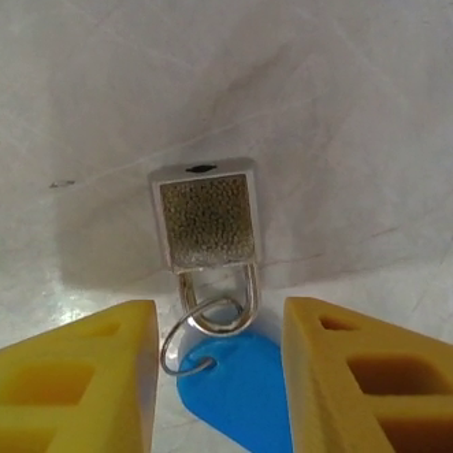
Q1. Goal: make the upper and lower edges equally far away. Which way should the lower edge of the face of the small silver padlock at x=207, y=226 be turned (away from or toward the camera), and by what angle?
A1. turn it 25 degrees toward the camera

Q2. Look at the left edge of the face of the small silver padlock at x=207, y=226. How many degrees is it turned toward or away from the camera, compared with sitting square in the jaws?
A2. 5 degrees toward the camera

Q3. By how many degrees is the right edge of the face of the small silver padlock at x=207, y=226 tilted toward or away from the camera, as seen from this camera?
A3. 4 degrees away from the camera

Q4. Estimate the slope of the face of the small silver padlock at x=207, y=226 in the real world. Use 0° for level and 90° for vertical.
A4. 3 degrees

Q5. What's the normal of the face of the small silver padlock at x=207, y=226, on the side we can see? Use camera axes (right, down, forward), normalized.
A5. x=0.10, y=0.43, z=-0.90

